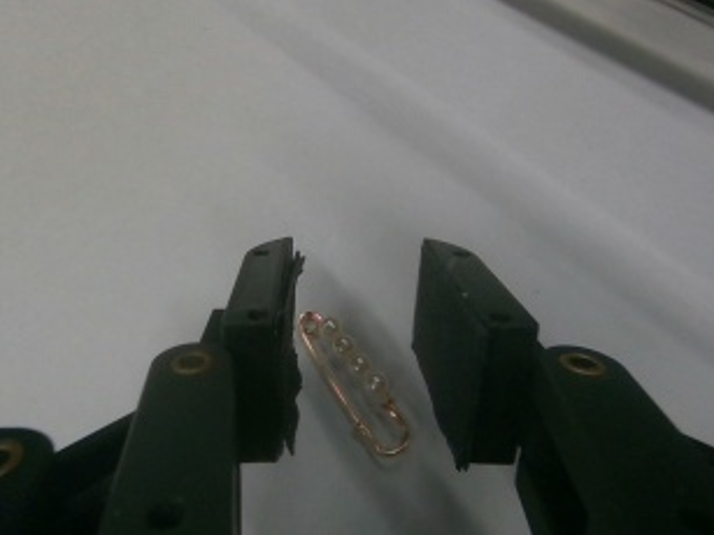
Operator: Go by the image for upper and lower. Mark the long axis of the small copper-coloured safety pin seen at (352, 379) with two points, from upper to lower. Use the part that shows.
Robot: (307, 310) and (399, 454)
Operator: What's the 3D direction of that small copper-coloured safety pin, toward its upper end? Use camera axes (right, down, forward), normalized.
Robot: [-0.54, -0.75, 0.37]
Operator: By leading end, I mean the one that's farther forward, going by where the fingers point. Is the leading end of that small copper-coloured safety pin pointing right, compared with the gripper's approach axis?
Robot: no
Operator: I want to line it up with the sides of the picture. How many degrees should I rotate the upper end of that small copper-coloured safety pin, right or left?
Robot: turn it right by 33 degrees
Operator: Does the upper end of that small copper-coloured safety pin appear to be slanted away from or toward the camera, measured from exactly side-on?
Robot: away
